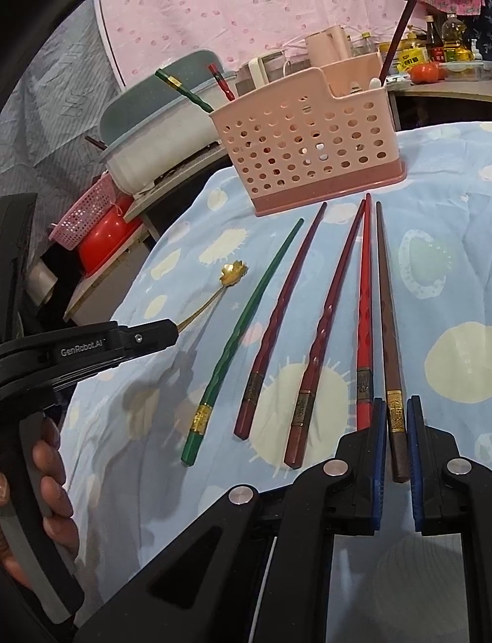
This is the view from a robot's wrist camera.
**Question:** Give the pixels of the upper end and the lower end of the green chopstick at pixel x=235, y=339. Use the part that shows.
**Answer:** x=303, y=219 and x=185, y=466

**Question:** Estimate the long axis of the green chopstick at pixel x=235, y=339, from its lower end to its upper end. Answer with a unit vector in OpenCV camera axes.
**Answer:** (0.40, -0.76, 0.51)

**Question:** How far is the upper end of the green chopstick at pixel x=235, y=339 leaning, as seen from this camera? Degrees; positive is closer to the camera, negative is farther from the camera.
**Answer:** -34

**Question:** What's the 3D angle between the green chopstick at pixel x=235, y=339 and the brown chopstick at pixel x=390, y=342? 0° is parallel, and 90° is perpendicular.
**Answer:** 13°

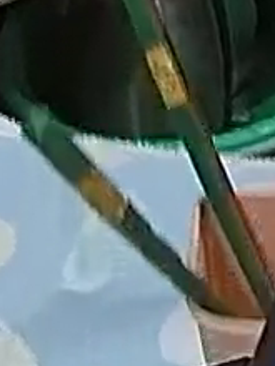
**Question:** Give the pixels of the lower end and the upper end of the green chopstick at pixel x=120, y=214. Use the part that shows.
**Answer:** x=223, y=316 and x=21, y=108

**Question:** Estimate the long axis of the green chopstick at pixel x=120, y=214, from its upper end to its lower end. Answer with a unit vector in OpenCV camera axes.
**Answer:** (0.44, 0.49, 0.76)

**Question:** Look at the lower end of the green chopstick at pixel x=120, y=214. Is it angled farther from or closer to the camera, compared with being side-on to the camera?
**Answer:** farther

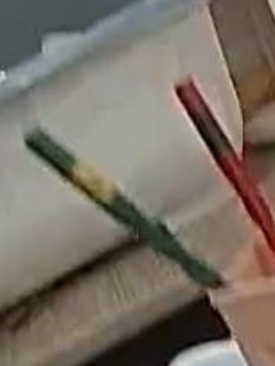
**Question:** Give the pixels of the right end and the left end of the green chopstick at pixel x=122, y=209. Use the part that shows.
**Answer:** x=220, y=287 and x=26, y=131

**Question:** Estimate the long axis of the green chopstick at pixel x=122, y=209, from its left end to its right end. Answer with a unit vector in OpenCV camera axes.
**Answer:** (0.77, 0.62, 0.15)

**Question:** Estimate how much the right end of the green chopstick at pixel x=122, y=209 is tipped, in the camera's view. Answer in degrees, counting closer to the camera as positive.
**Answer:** -9

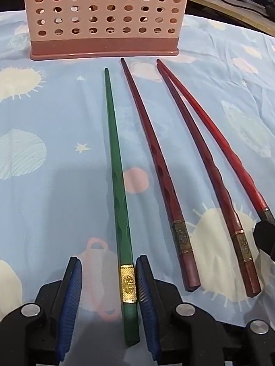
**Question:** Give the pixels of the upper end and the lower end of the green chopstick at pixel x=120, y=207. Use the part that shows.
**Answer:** x=105, y=68 and x=132, y=347

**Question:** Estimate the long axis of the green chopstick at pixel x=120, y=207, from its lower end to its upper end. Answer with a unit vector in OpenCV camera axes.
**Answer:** (-0.12, -0.79, 0.59)

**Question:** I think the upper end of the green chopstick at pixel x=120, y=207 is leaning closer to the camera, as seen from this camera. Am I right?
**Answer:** no

